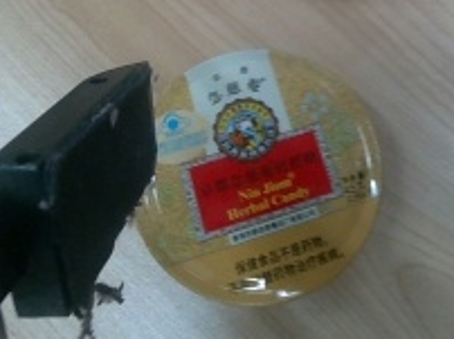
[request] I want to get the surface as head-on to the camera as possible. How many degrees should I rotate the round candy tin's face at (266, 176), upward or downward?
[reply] Turn it down by 5 degrees
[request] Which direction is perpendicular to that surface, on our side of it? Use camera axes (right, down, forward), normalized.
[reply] x=-0.10, y=-0.10, z=-0.99
